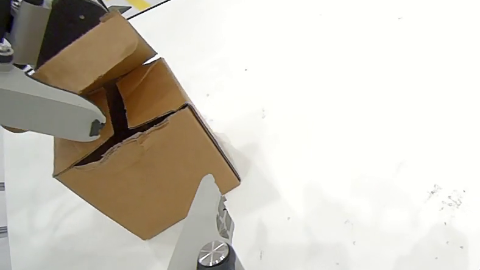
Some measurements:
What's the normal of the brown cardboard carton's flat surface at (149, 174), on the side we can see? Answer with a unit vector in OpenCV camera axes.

x=0.29, y=0.57, z=-0.77

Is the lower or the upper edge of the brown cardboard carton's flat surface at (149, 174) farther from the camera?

Lower.

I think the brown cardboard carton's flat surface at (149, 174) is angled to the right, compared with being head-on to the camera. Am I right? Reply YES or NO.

YES

